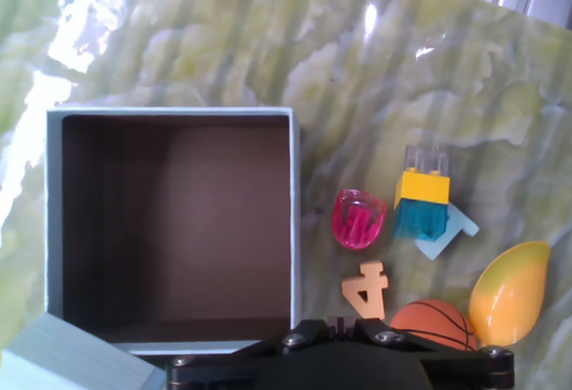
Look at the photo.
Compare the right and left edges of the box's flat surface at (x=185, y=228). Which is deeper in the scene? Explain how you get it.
Normal (right, down, forward): x=-0.10, y=0.00, z=-1.00
Result: The left edge
